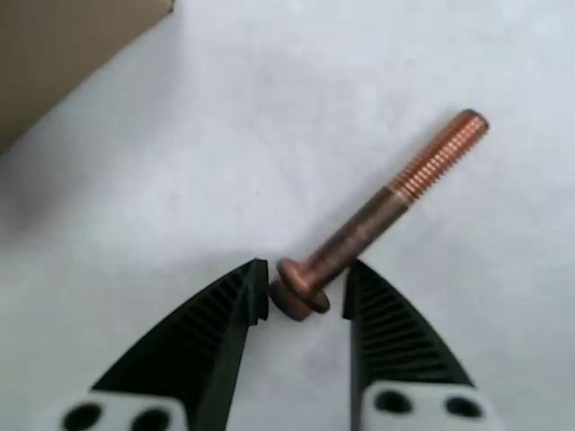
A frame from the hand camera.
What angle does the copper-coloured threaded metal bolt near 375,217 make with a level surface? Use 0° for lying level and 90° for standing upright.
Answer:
3 deg
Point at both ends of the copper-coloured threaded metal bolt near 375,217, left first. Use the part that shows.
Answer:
278,308 and 483,116
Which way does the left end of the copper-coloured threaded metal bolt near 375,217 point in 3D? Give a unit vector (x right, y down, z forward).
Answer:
(-0.70, 0.69, 0.19)
